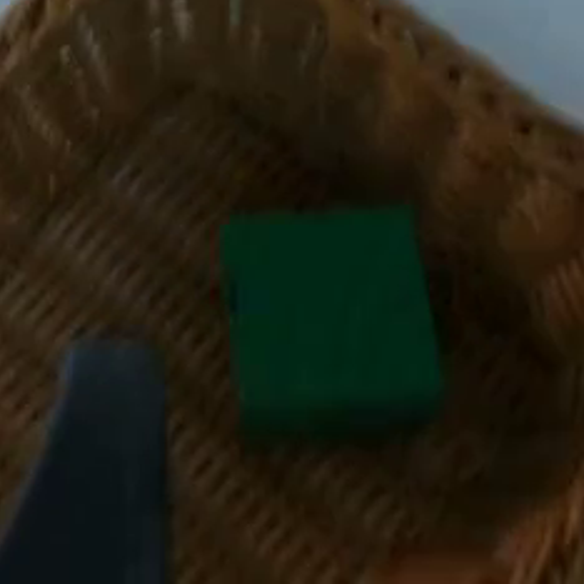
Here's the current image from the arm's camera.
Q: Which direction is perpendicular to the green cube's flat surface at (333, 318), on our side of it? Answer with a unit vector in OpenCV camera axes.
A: [0.03, -0.28, -0.96]
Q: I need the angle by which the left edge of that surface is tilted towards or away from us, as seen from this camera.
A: Towards by 3 degrees.
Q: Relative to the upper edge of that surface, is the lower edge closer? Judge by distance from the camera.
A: Yep.
